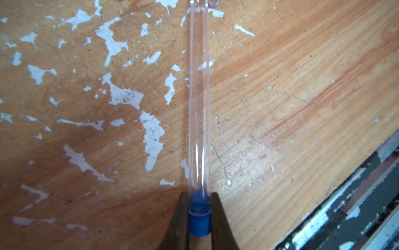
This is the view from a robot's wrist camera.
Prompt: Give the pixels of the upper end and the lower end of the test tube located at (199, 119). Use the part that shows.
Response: (198, 0) and (201, 236)

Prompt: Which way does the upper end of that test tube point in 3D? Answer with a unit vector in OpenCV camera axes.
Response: x=-0.01, y=-1.00, z=0.09

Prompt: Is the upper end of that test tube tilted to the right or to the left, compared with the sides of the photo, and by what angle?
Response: 1 degree to the left.

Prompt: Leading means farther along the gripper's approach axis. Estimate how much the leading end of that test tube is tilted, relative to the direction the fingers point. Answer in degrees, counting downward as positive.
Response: -56

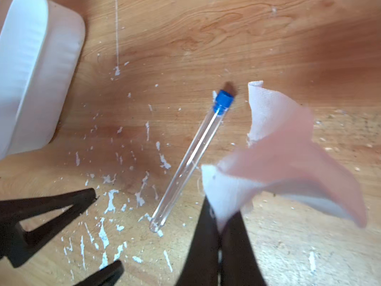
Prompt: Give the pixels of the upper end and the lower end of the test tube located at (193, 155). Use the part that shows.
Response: (228, 93) and (151, 230)

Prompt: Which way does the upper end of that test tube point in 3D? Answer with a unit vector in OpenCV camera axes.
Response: x=0.45, y=-0.75, z=-0.49

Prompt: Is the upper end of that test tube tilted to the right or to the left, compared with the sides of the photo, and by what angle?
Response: 29 degrees to the right.

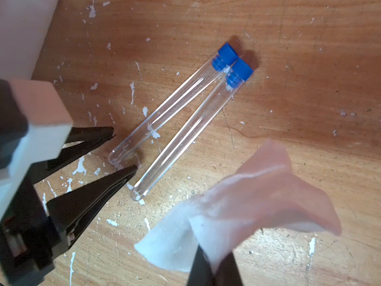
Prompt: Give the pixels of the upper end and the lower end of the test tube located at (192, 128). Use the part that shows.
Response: (247, 64) and (133, 198)

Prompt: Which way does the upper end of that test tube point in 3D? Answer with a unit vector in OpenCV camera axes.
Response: x=0.62, y=-0.67, z=-0.42

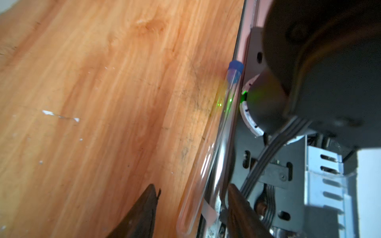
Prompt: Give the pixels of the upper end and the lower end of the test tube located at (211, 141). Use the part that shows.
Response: (237, 60) and (180, 237)

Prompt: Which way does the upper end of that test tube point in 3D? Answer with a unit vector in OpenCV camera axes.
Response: x=0.36, y=-0.90, z=0.24

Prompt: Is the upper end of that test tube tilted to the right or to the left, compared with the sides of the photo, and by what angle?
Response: 18 degrees to the right.

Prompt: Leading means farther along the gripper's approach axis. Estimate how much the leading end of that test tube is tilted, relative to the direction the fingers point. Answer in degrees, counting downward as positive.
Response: -46

